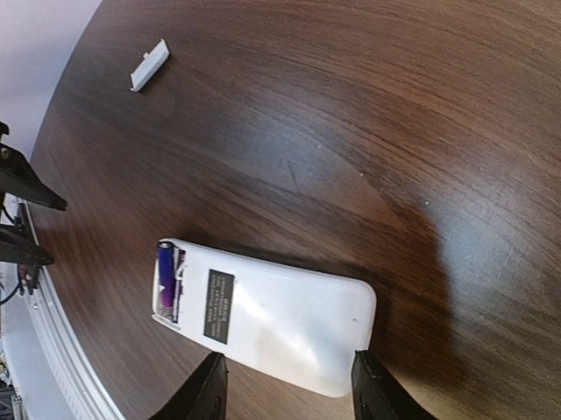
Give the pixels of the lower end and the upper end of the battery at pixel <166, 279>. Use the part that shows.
<168, 318> and <165, 241>

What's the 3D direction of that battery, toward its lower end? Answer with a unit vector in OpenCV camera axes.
[-0.07, 0.99, 0.11]

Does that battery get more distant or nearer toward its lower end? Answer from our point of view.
more distant

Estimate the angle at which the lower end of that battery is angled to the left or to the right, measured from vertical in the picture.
2 deg right

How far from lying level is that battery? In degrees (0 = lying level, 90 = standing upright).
11 deg

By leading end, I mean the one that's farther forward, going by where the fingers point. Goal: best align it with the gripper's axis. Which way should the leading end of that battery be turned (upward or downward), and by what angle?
turn it 72 deg down

